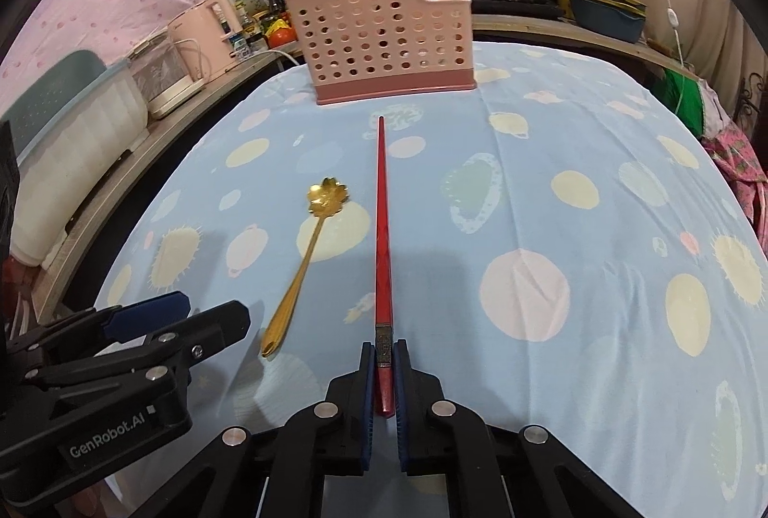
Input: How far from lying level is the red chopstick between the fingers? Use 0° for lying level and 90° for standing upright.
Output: 2°
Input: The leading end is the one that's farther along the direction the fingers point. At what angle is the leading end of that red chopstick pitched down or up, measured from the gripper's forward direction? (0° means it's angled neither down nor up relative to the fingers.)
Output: Up by 40°
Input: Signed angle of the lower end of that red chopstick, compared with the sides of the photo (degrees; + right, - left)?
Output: 1
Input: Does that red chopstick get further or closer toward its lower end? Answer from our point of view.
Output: Closer
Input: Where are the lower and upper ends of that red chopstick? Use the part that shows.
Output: 385,417 and 381,116
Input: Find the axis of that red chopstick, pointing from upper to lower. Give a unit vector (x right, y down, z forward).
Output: x=0.01, y=0.77, z=-0.63
